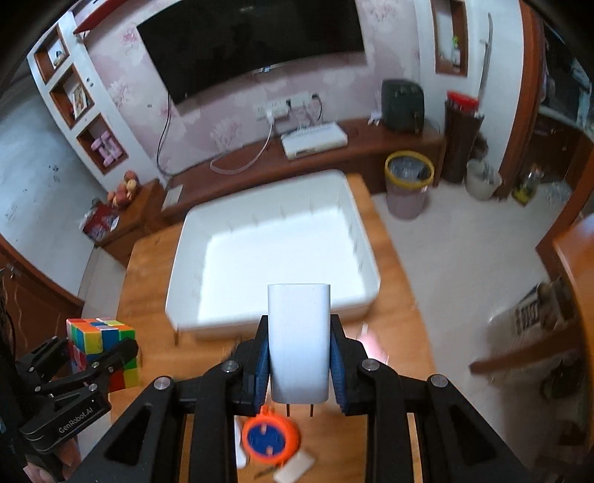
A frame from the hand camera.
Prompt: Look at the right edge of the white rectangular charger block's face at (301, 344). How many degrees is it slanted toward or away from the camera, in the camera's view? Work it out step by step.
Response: Normal (right, down, forward): [0.02, -0.20, -0.98]
Result: Away from the camera by 2°.

